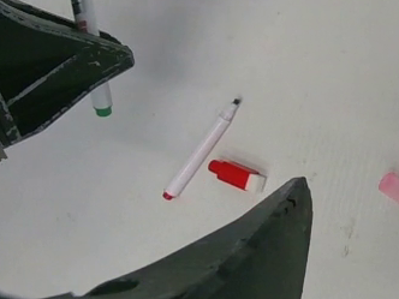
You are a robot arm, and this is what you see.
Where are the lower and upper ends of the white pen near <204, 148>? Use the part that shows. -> <167, 200> and <239, 98>
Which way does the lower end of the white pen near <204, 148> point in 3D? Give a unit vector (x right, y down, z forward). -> x=-0.52, y=0.79, z=0.31
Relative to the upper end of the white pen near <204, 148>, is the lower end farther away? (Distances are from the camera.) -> yes
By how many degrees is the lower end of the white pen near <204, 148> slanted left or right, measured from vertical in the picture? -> left by 35 degrees
